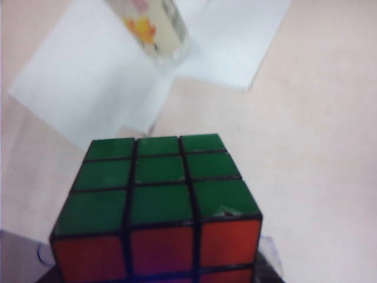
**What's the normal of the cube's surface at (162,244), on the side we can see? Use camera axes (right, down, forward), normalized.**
x=0.14, y=0.40, z=-0.91

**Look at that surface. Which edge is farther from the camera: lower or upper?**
lower

